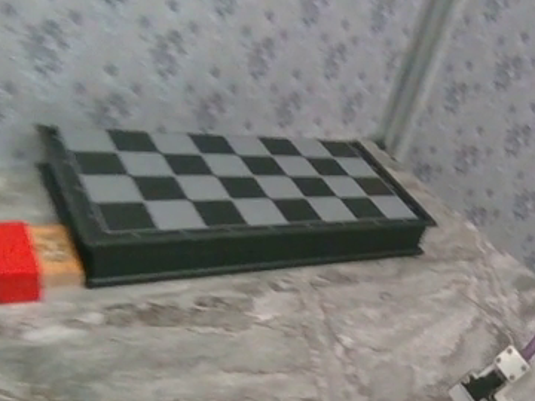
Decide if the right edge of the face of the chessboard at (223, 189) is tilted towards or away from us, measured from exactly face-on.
away
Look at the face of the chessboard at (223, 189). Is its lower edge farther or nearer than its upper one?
nearer
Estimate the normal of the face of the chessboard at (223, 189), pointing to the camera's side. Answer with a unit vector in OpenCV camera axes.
x=0.22, y=-0.83, z=-0.51
